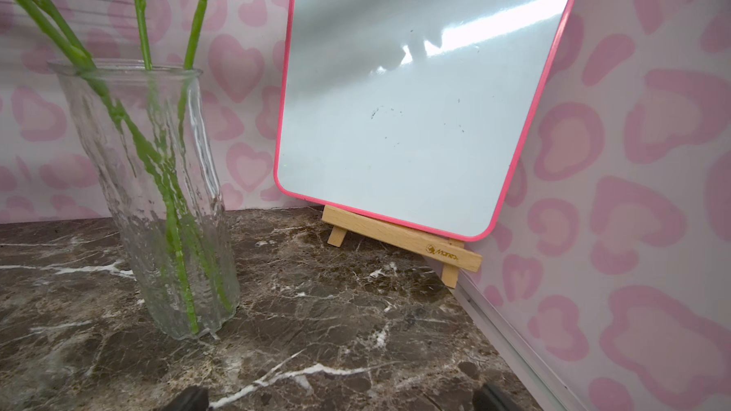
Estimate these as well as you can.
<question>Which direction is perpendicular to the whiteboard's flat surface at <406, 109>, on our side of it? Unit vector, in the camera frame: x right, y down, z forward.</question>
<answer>(-0.18, 0.12, -0.98)</answer>
